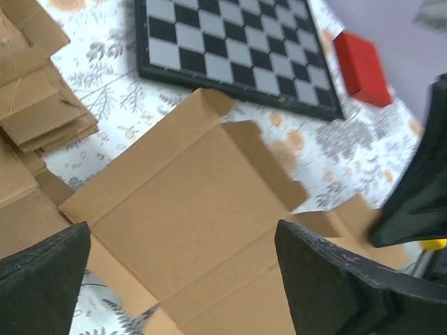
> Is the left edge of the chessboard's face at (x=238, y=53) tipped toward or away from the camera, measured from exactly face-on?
Toward
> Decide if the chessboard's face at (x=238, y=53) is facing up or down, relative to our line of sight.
Up
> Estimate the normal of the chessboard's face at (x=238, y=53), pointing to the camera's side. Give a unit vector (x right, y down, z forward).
(0.52, -0.41, -0.75)
